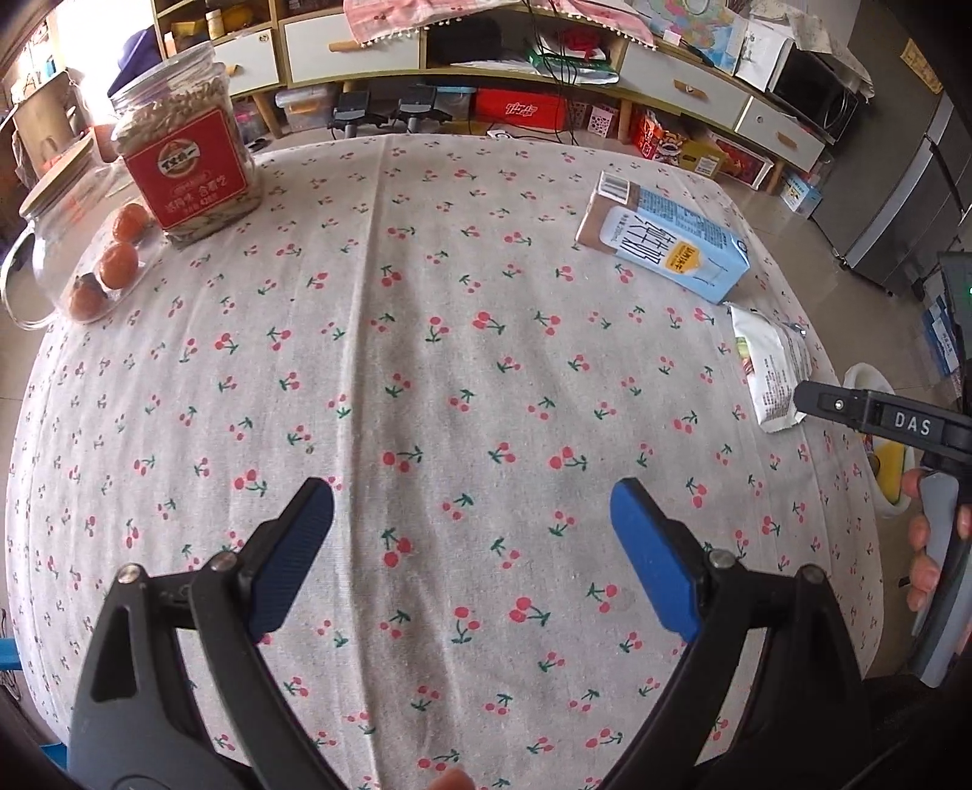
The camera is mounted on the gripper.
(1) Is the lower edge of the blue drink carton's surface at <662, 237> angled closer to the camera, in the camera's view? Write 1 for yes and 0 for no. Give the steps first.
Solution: Normal (right, down, forward): [-0.35, 0.84, -0.42]
Result: 0
